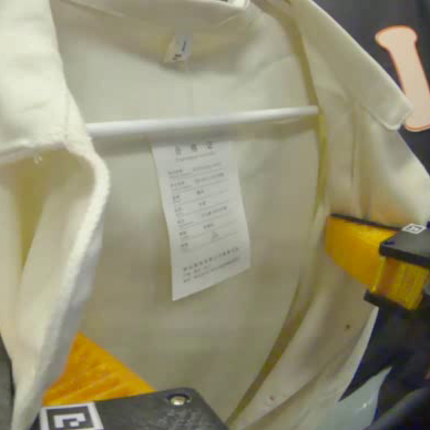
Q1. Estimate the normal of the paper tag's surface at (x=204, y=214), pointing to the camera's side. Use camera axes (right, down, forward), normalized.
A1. [0.65, 0.09, -0.75]

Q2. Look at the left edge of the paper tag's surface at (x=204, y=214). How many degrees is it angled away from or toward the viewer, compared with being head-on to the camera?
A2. Toward by 39°

